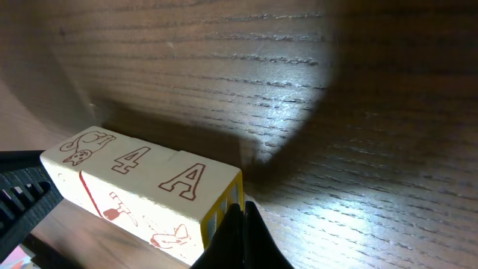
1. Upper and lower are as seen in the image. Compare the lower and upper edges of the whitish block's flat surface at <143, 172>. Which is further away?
the upper edge
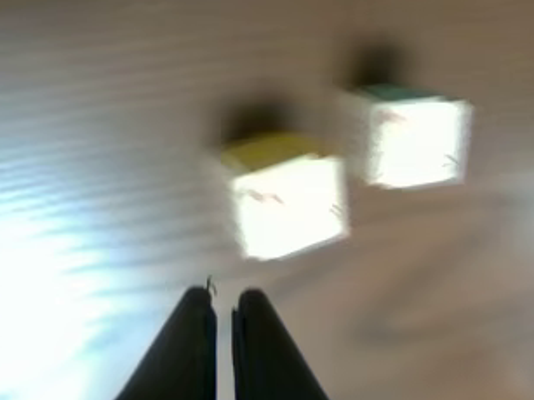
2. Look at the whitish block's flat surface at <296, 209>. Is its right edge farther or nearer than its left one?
farther
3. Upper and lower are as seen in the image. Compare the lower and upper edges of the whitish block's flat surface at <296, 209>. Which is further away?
the lower edge
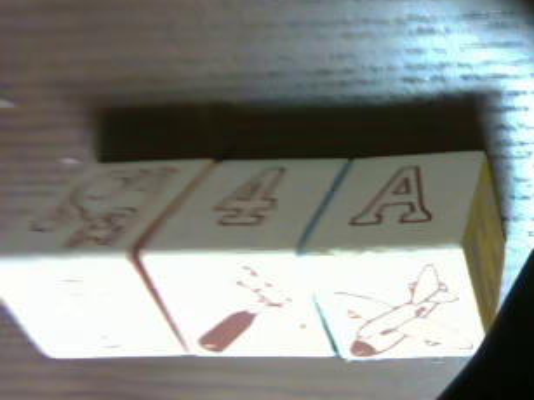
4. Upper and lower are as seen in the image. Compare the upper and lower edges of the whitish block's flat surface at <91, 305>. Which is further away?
the lower edge
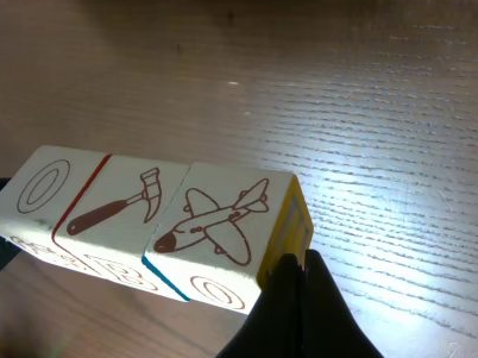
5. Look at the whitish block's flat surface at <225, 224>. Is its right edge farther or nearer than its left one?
nearer
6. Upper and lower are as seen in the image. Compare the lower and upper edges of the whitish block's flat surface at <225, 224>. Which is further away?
the upper edge
